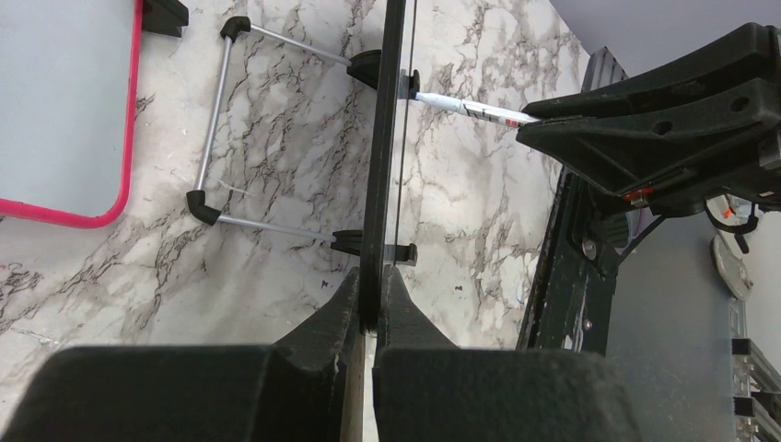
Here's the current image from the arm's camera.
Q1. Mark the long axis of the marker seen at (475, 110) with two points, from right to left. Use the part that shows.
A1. (537, 124) and (415, 96)

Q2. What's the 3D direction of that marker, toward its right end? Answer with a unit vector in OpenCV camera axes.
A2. [0.98, 0.21, 0.03]

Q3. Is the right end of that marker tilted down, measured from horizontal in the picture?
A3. Yes

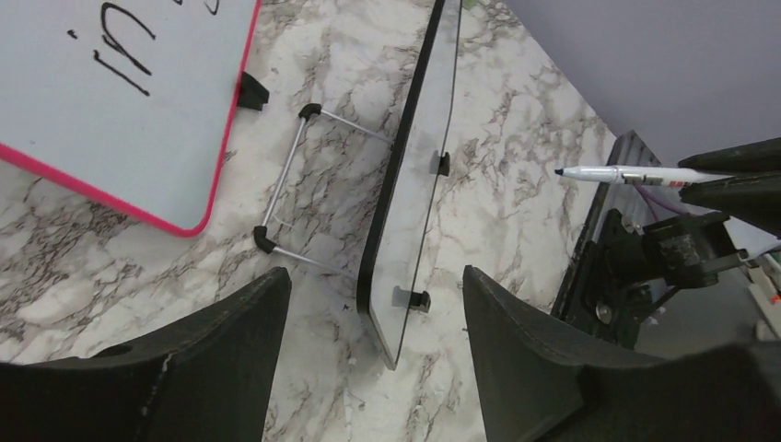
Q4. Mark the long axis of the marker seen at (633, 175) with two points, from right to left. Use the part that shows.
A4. (729, 178) and (554, 172)

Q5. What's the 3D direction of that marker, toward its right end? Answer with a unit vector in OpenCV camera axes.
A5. [1.00, 0.02, 0.05]

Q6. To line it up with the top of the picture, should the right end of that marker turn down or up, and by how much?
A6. Turn it 2° up

